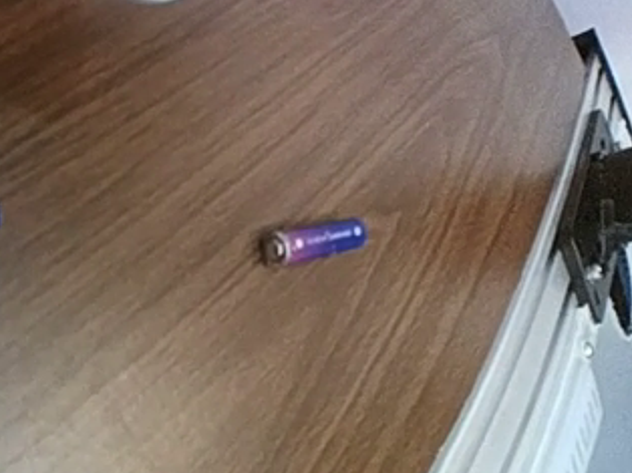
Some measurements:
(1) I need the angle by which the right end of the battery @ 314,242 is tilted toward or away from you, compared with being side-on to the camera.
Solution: away from me by 50°
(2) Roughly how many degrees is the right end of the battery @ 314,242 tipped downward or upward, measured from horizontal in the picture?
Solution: upward by 11°
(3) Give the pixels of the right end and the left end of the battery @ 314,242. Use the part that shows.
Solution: 366,232 and 262,252
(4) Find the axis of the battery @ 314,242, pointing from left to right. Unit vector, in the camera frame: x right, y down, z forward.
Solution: [0.63, -0.11, 0.77]
